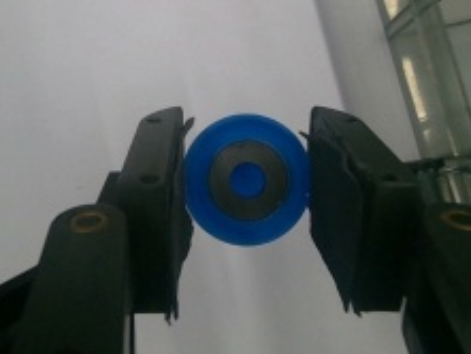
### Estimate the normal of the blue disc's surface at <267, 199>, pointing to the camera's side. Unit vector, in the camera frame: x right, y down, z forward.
(0.04, 0.10, -0.99)

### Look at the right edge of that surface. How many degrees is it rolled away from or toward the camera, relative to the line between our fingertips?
Toward the camera by 2 degrees.

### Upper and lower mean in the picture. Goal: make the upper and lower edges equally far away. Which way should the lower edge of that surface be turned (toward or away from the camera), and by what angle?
Turn it toward the camera by 8 degrees.

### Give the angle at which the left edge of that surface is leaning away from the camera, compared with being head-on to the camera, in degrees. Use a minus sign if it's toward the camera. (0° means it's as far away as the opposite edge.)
-6

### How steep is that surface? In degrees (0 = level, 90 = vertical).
5 degrees.

